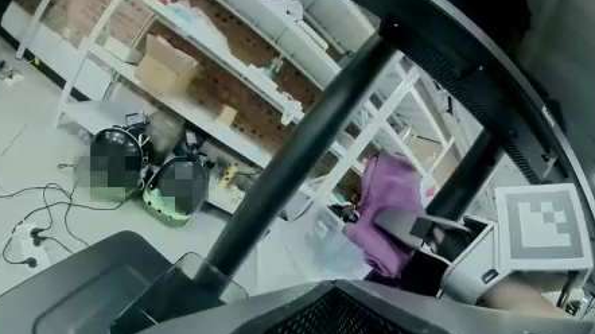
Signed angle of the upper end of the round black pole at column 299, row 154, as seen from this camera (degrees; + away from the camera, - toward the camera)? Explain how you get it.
Ends: upper column 388, row 42; lower column 218, row 270
Axis, lower to upper (right, down, forward): (0.59, -0.80, -0.11)
Result: -5

